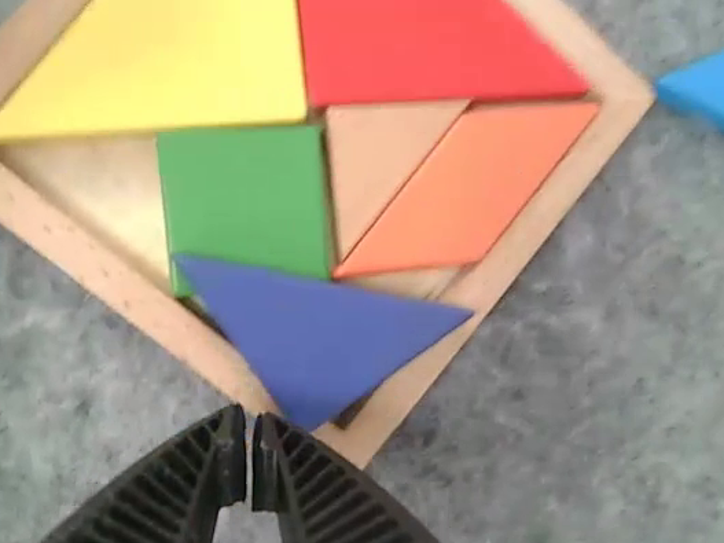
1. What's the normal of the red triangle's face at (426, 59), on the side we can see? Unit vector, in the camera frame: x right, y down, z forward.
[0.27, -0.01, -0.96]
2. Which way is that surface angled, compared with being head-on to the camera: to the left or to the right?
To the right.
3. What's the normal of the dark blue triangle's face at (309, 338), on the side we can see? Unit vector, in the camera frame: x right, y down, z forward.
[0.25, -0.05, -0.97]
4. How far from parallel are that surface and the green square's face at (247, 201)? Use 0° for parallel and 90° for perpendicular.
3°.
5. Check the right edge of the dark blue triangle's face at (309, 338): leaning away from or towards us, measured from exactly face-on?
Away from us.
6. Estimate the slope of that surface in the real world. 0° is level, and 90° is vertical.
3°.
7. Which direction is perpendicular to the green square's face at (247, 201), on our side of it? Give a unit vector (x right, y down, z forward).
[0.22, -0.01, -0.97]
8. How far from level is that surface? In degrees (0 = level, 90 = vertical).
3°.
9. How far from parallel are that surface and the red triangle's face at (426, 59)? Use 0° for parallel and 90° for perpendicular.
3°.
